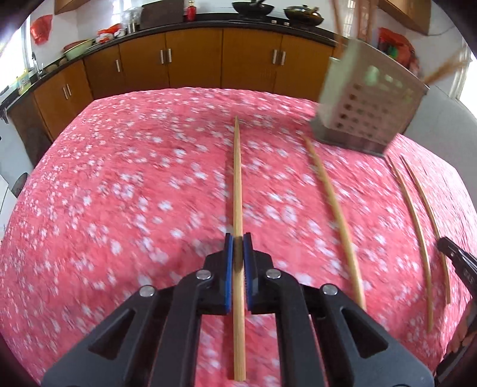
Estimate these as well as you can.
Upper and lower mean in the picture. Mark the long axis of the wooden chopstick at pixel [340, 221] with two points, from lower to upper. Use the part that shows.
[361, 311] and [304, 135]
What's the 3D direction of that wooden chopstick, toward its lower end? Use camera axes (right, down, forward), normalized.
x=0.05, y=0.80, z=-0.59
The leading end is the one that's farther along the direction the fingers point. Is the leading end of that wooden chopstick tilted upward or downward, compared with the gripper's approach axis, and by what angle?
39° up.
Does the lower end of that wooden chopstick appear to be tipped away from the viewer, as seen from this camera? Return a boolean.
False
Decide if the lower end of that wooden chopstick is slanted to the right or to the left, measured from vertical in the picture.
Right.
